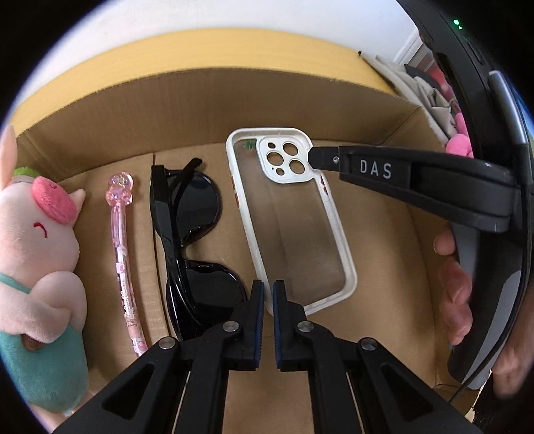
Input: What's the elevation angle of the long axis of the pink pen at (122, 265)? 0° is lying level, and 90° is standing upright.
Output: 4°.
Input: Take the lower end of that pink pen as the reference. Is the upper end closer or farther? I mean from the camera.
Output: Farther.
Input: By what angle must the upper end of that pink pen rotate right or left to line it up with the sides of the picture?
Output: Turn it right by 7°.
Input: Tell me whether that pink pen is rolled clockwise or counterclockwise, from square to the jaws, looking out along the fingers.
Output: Counterclockwise.
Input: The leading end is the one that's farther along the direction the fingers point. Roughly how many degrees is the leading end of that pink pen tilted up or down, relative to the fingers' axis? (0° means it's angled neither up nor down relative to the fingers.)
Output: Up by 64°.
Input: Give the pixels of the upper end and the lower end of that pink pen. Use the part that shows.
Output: (120, 172) and (143, 355)
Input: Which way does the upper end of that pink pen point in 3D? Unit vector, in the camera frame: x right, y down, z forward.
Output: (-0.22, -0.95, 0.24)
